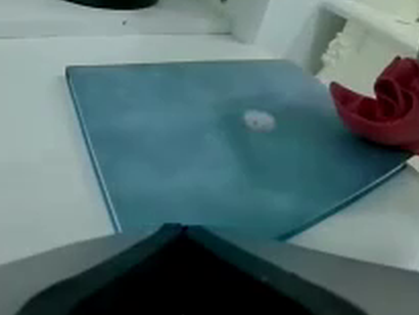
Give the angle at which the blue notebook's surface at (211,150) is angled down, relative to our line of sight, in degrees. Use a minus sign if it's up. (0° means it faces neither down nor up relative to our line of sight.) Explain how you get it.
Normal (right, down, forward): (0.28, -0.70, -0.66)
Result: -48
